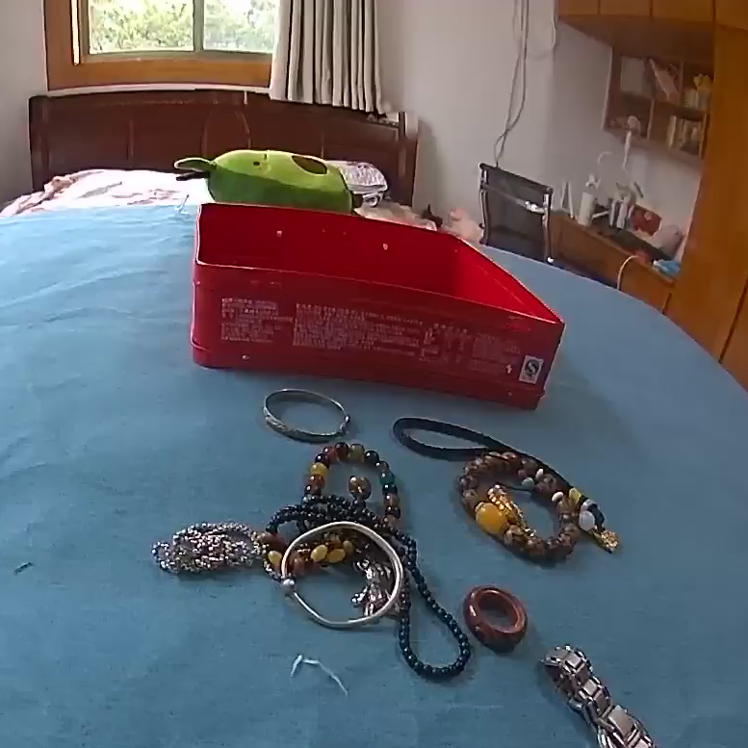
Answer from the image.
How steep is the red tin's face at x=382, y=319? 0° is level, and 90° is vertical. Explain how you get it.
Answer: Normal (right, down, forward): x=0.21, y=0.42, z=-0.88
Up: x=0.21, y=-0.88, z=-0.42
Result: 88°.
